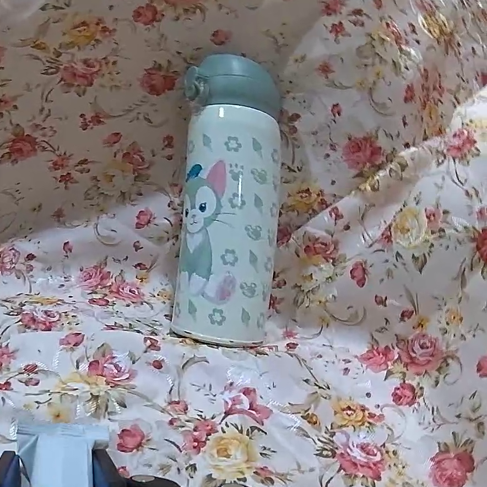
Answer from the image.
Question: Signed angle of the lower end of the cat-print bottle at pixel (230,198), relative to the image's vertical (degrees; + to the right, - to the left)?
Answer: -5

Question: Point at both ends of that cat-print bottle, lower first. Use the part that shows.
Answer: (211,342) and (235,55)

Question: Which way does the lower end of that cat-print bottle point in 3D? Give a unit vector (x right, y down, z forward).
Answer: (-0.14, 0.99, -0.07)

